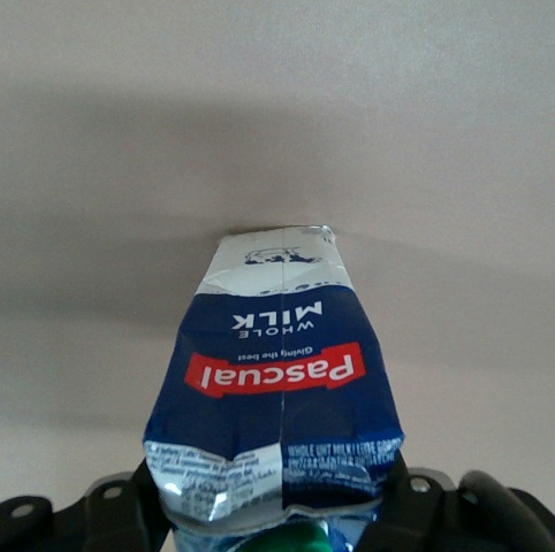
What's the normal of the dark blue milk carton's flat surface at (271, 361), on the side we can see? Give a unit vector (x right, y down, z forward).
x=-0.10, y=-0.92, z=-0.38
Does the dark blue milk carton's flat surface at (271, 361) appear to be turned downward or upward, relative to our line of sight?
upward
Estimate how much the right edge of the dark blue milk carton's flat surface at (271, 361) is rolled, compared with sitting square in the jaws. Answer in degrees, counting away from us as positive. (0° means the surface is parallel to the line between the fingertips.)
-4
